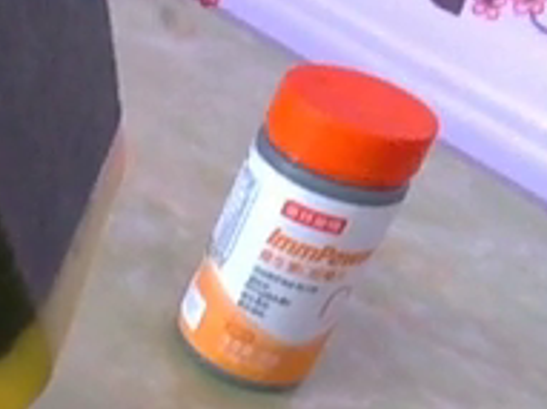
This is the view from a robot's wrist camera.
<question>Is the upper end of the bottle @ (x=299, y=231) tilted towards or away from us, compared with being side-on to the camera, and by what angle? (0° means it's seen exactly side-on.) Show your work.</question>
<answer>Ends: upper (x=369, y=75); lower (x=231, y=380)
Axis, lower to upper (right, down, forward): (0.34, -0.84, -0.42)
Result: Towards us by 26°</answer>
